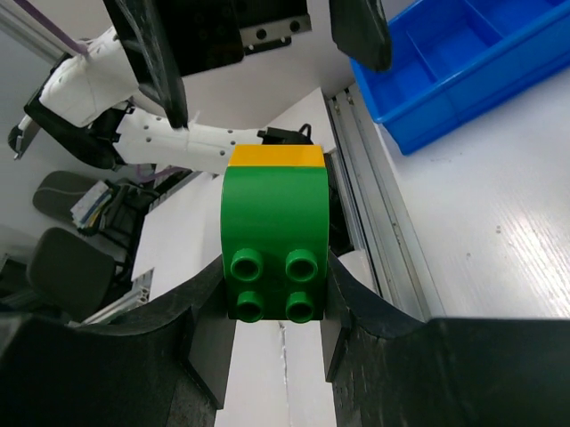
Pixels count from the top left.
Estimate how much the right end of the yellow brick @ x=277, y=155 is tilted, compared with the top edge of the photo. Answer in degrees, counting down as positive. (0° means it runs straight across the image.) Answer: 0
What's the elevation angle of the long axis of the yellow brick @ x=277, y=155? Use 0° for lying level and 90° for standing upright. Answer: 40 degrees
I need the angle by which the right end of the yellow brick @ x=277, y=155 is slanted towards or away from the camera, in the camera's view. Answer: 0 degrees
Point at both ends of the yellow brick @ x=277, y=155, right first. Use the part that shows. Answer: x=324, y=155 and x=228, y=155
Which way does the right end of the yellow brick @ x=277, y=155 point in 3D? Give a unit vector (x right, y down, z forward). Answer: x=1.00, y=-0.01, z=0.02
